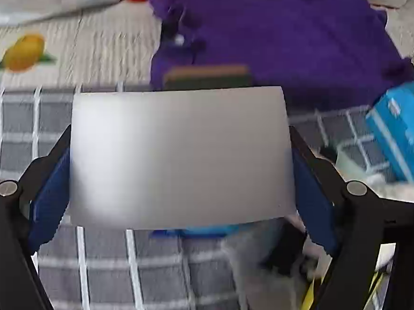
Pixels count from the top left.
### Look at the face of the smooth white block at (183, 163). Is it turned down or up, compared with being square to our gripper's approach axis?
up

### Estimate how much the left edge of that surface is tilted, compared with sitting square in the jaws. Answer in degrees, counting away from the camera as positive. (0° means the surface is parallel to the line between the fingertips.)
-1

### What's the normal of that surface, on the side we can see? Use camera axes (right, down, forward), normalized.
x=0.11, y=-0.02, z=-0.99

